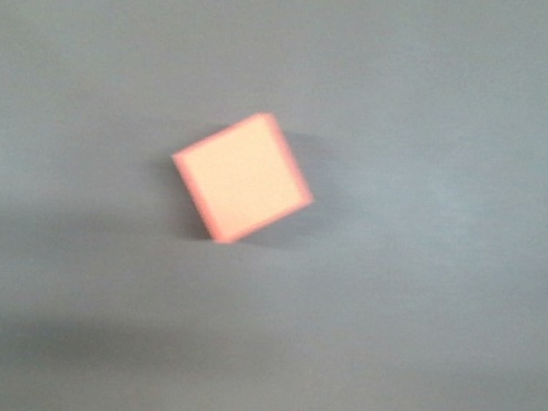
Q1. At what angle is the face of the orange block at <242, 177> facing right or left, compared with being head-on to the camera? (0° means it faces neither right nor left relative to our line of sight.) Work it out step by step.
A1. Normal (right, down, forward): x=0.08, y=-0.01, z=-1.00
Result: 2 degrees right

